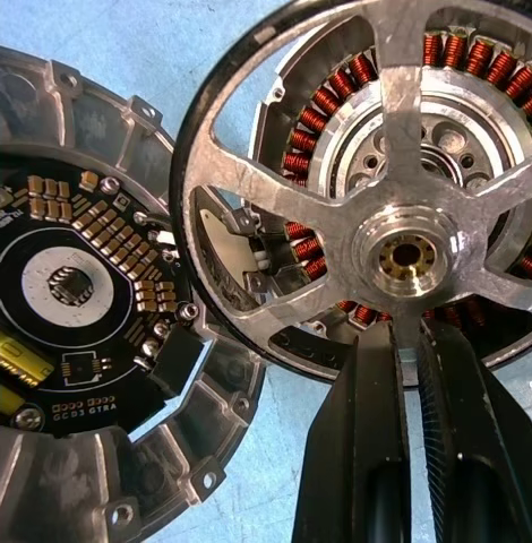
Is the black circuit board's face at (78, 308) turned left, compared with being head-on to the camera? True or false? false
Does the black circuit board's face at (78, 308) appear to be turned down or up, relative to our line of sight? up
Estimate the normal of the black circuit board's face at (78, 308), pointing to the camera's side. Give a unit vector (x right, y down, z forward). [0.64, -0.29, -0.71]
